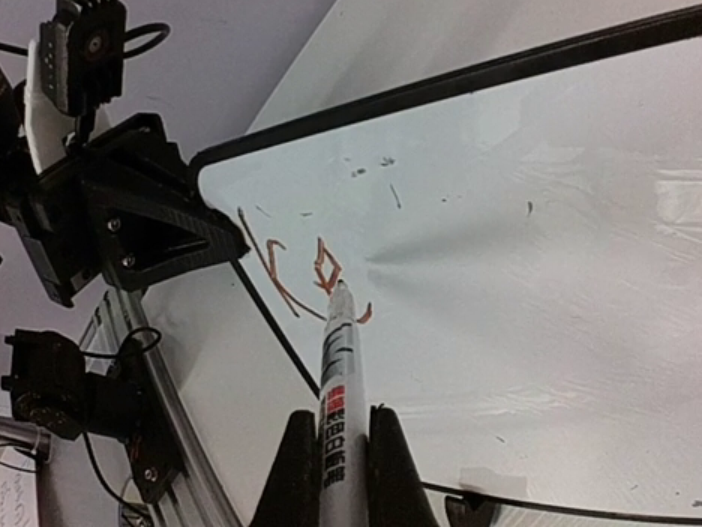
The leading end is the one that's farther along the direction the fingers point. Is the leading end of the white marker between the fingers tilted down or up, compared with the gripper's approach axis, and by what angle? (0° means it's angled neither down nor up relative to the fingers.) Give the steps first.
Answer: Ends: upper (341, 281); lower (346, 526)
Axis, lower to upper (right, down, forward): x=-0.02, y=-0.36, z=0.93
Fingers: x=-0.01, y=-0.60, z=0.80
Result: Down by 16°.
